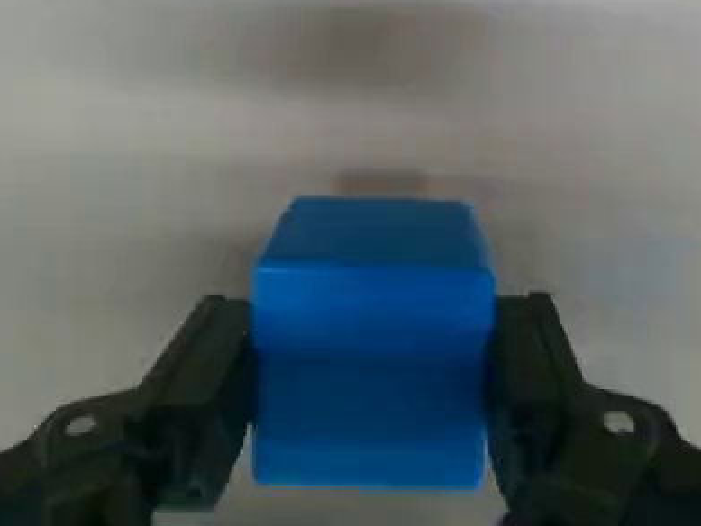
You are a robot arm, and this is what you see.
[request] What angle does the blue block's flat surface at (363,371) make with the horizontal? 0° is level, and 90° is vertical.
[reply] 5°
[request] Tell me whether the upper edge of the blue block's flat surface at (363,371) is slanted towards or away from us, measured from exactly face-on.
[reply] Towards
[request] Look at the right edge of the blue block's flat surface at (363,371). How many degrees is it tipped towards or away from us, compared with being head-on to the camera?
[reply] 5° towards
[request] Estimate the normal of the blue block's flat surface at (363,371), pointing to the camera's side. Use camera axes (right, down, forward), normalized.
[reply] [-0.09, 0.30, -0.95]
